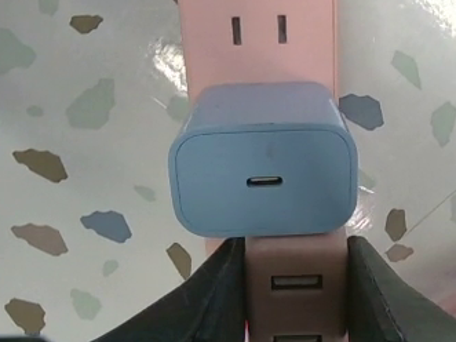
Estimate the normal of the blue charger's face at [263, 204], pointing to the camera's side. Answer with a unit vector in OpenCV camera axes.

[-0.12, 0.35, -0.93]

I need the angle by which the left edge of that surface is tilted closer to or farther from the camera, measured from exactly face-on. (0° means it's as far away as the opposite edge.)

4 deg farther.

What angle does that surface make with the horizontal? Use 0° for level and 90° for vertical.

3 deg.

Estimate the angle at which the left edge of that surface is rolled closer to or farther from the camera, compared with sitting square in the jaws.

0 deg.

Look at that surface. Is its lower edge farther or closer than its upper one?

Farther.

